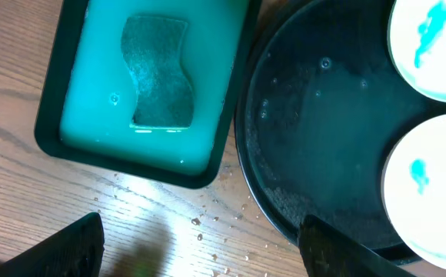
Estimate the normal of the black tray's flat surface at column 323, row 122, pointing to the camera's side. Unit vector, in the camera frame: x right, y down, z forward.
[0.17, 0.07, -0.98]

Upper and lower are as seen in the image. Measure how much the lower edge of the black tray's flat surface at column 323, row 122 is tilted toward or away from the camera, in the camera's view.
1 degree away

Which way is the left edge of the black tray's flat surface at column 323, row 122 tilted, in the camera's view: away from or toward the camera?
Toward

